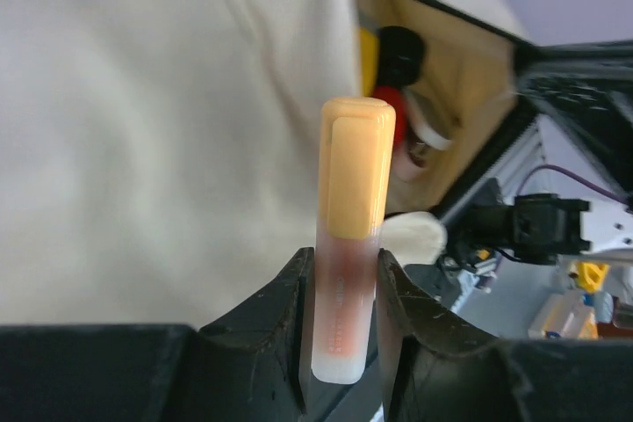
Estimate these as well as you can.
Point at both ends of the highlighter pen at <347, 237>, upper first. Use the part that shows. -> <357, 97> and <337, 383>
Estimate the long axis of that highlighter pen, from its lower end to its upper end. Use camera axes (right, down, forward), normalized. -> (0.03, -0.91, -0.42)
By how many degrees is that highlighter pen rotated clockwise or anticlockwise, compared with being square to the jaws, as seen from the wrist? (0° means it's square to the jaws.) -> Clockwise by 3 degrees.
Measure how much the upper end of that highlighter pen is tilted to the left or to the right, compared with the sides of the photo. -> Right by 4 degrees.
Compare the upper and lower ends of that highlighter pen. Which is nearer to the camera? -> Upper.
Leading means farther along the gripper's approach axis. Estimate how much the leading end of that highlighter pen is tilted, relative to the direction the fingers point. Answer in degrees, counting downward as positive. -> -65
